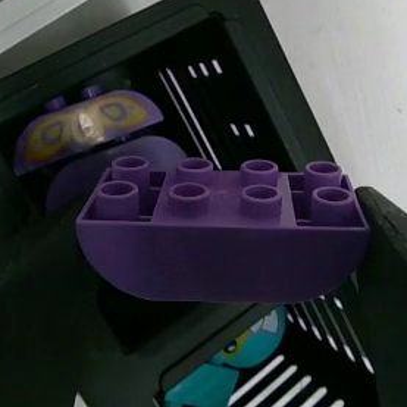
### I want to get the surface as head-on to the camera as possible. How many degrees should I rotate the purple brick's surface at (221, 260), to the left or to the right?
Turn it right by 3°

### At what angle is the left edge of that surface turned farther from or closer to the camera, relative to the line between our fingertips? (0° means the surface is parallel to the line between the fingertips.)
0°

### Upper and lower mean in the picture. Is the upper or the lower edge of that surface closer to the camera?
Upper

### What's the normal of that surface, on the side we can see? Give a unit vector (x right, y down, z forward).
[-0.08, 0.50, -0.86]

